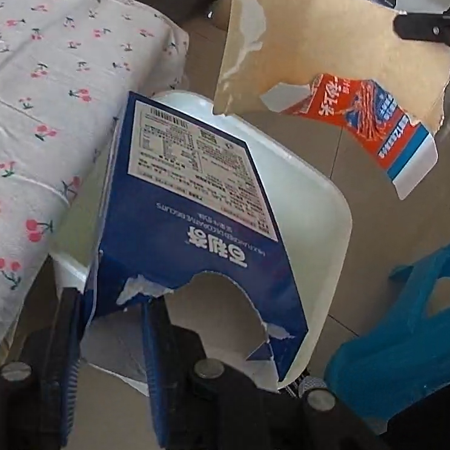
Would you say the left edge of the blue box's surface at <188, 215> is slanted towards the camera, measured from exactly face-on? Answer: Yes
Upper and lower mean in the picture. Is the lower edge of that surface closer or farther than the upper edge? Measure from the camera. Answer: Closer
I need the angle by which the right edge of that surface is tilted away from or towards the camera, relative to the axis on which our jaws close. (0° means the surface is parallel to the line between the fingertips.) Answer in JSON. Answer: {"direction": "away", "degrees": 17}
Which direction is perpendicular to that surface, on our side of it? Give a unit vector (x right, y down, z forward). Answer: (0.51, -0.62, -0.60)
